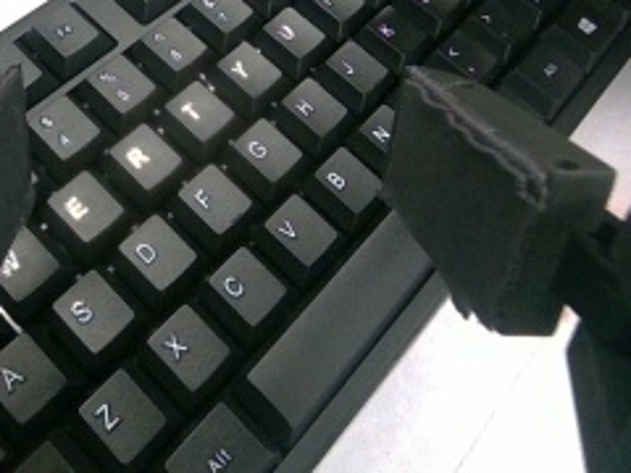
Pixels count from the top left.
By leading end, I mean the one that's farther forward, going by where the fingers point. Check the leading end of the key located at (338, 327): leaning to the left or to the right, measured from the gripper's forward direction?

Right.

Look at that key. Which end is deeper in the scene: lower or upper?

Upper.

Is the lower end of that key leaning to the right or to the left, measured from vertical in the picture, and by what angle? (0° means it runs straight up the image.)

39° left.

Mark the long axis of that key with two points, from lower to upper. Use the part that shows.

(259, 424) and (416, 231)

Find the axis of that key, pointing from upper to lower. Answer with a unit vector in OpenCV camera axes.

(-0.59, 0.67, -0.45)

